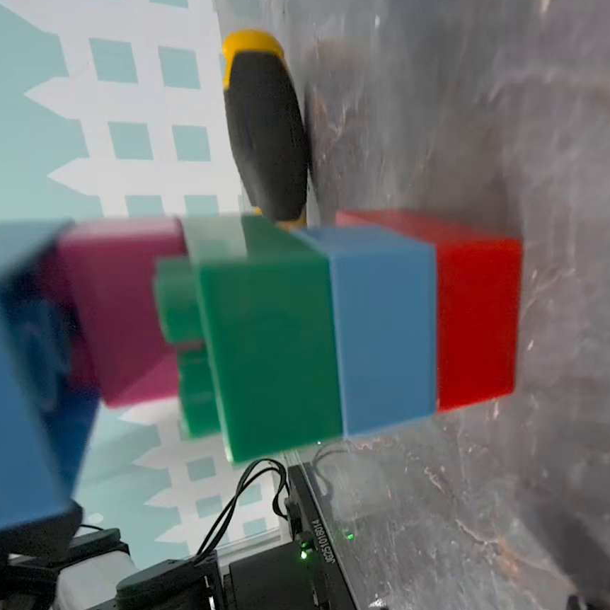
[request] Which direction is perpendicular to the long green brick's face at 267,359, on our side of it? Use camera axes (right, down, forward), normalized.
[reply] (0.17, 0.22, -0.96)
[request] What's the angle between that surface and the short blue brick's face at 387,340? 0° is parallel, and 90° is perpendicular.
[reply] 0°
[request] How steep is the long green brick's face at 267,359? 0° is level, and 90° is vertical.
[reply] 87°
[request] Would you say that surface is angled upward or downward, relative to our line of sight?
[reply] down
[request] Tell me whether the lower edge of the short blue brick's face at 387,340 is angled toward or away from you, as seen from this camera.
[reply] away
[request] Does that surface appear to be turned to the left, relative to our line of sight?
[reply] no
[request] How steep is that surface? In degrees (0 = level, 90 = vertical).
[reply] 87°
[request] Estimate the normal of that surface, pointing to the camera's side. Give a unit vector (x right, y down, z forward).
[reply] (0.17, 0.21, -0.96)
